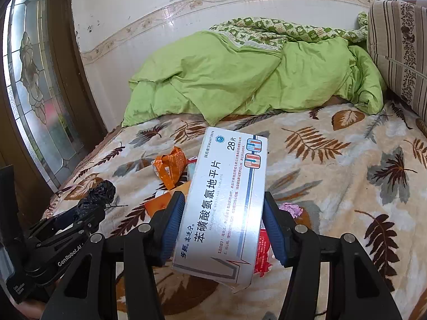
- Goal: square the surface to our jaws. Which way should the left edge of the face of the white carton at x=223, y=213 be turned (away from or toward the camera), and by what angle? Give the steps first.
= Normal (right, down, forward): [0.02, -0.47, -0.88]
Line between the fingertips: [1.00, 0.00, -0.04]
Result: Turn it away from the camera by 3°
